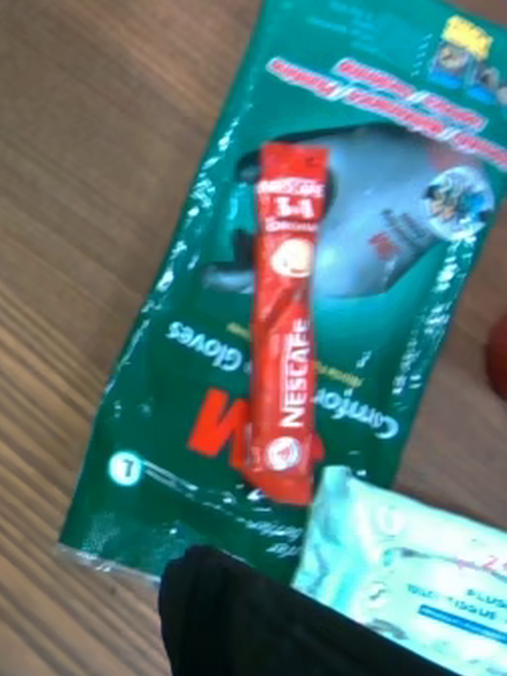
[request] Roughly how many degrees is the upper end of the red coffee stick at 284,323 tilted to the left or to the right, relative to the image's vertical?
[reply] Right by 1°.
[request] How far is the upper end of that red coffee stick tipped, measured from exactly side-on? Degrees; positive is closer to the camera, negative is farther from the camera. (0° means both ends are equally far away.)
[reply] -8
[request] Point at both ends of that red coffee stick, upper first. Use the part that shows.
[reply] 287,141 and 279,502
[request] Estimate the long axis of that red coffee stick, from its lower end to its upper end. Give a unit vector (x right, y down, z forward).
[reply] (0.02, -0.99, 0.11)
